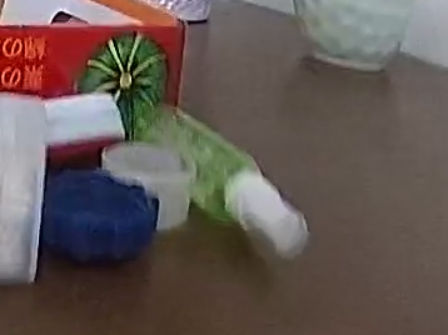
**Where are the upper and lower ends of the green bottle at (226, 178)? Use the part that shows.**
(151, 104) and (299, 254)

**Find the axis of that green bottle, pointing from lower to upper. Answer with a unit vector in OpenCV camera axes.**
[-0.51, -0.46, 0.72]

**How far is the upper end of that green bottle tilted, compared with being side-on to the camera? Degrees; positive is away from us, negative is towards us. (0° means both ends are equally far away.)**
47

